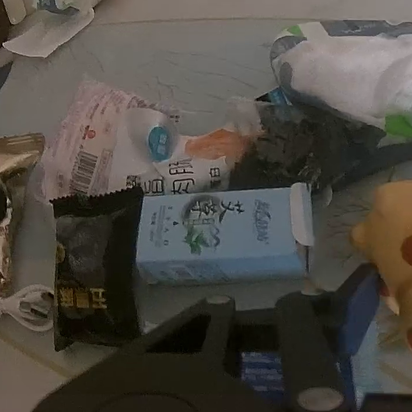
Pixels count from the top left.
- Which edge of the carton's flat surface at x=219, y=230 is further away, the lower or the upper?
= the upper edge
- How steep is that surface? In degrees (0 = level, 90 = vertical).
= 9 degrees
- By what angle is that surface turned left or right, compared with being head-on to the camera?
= left by 19 degrees
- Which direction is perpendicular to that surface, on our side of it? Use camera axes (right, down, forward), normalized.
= x=-0.31, y=-0.46, z=-0.83
